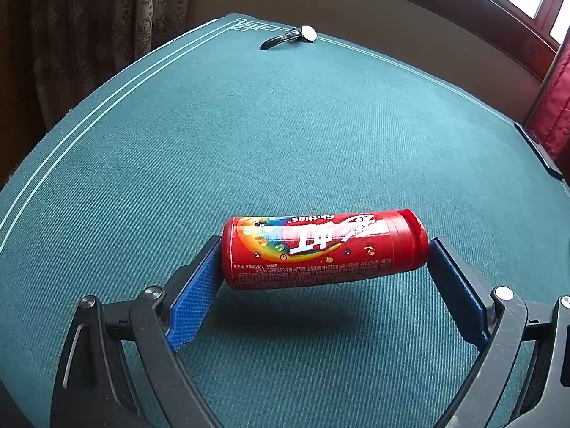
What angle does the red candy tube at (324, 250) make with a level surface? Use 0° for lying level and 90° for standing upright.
9°

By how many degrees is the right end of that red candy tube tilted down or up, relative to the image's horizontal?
4° up

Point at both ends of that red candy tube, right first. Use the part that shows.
(427, 238) and (221, 252)

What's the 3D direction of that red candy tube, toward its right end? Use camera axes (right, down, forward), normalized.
[1.00, -0.03, 0.03]

